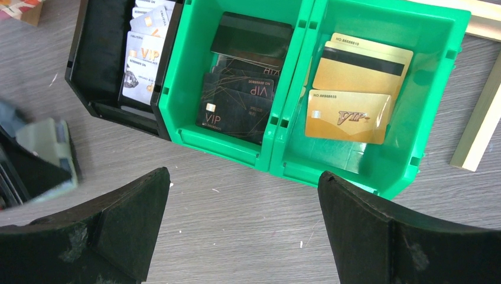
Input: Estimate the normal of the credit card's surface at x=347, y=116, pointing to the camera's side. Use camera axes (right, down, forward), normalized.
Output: (-0.22, 0.16, -0.96)
